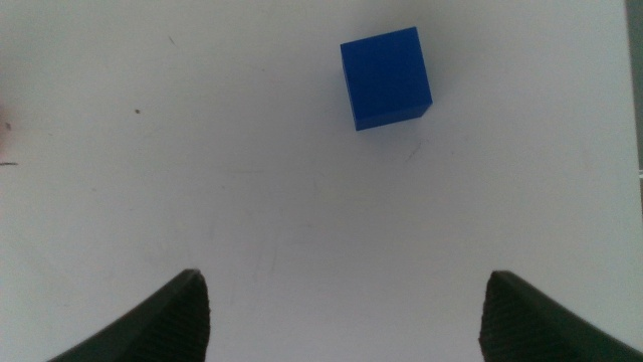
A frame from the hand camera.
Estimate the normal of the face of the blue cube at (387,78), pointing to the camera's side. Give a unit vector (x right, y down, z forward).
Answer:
x=-0.08, y=-0.07, z=-0.99
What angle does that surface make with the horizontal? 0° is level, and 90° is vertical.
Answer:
0°
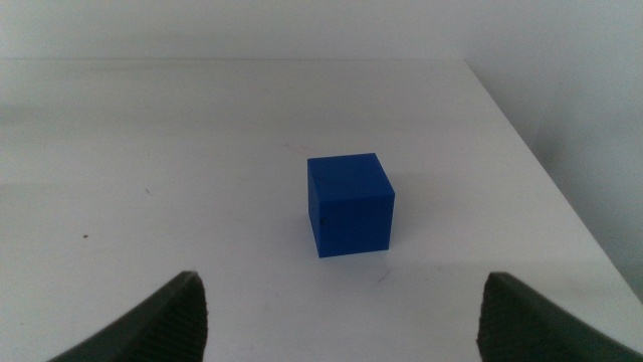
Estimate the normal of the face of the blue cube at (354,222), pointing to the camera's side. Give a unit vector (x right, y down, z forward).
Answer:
x=0.16, y=0.59, z=-0.79
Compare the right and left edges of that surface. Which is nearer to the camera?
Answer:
left
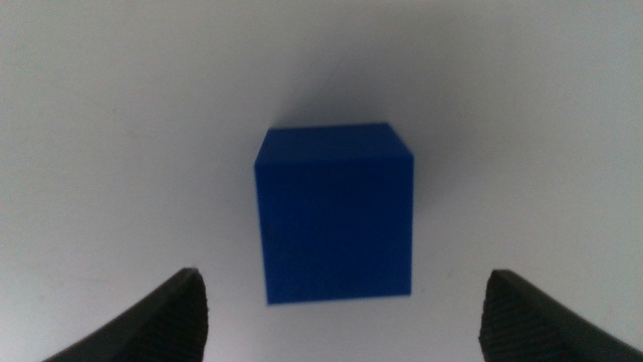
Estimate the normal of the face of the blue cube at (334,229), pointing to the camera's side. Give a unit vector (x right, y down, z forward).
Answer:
x=0.02, y=0.29, z=-0.96
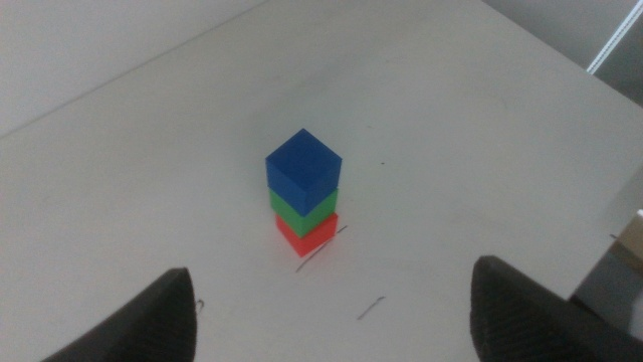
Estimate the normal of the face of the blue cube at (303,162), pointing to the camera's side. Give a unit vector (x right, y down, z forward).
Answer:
x=-0.02, y=-0.50, z=-0.87
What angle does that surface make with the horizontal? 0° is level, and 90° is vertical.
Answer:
3°
